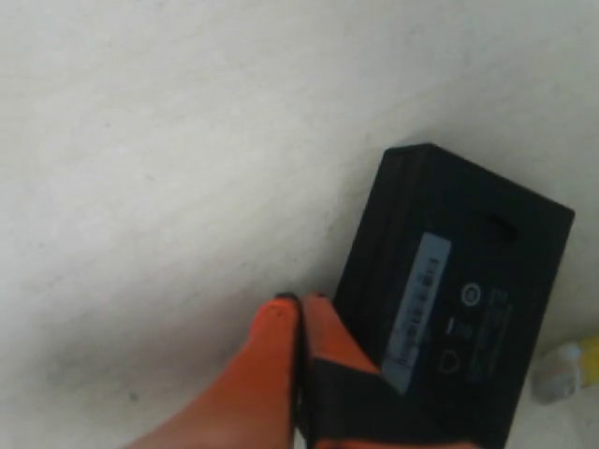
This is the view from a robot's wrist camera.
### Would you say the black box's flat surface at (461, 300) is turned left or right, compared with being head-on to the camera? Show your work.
Normal (right, down, forward): x=0.32, y=0.03, z=-0.95
Result: Right

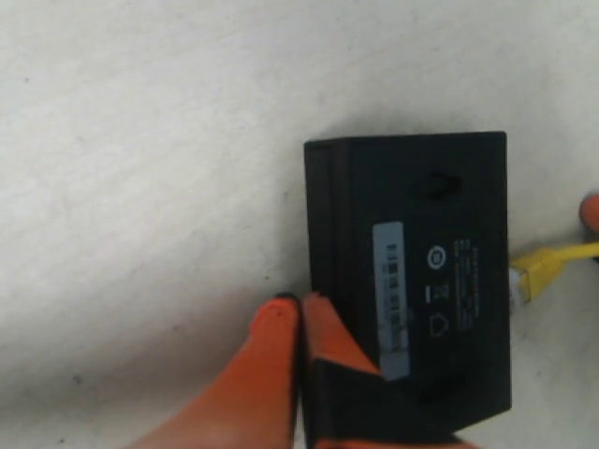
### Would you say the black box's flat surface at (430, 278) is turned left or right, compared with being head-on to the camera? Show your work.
Normal (right, down, forward): x=0.42, y=0.09, z=-0.90
Result: Right

